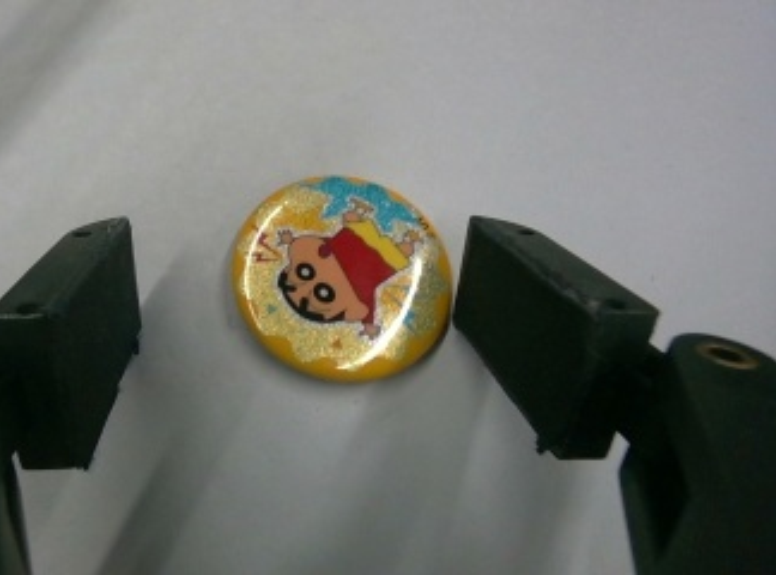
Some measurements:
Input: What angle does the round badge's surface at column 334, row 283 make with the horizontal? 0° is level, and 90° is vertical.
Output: 4 deg.
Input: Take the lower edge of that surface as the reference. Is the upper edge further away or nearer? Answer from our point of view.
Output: Further away.
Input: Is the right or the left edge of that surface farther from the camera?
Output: The right edge.
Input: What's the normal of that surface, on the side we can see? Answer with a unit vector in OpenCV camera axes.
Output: x=0.23, y=-0.30, z=-0.93
